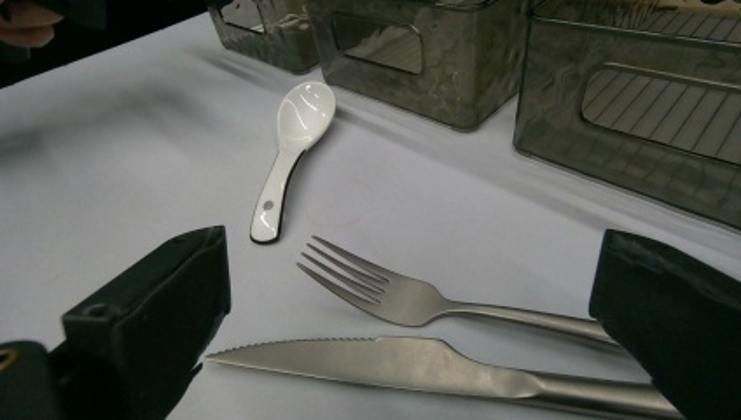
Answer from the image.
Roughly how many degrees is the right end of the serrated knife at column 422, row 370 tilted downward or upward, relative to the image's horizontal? 7° downward
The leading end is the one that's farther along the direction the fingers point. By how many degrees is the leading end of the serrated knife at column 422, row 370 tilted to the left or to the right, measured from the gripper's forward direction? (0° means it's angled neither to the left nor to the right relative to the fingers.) 75° to the left
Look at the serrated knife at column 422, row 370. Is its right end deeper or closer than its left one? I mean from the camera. Closer
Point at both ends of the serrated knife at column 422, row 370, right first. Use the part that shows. column 679, row 403 and column 210, row 343
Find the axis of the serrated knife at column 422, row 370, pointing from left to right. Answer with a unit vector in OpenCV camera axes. x=0.96, y=0.02, z=-0.26
